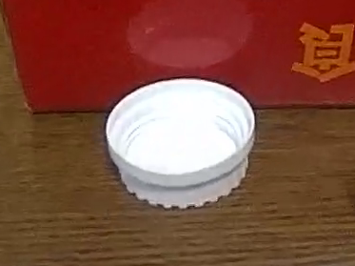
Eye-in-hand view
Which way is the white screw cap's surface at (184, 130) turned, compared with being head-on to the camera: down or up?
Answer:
up
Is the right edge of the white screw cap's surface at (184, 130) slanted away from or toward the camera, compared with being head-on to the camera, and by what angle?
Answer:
5° toward the camera
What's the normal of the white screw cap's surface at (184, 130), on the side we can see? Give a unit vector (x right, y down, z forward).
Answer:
x=-0.06, y=-0.72, z=-0.69
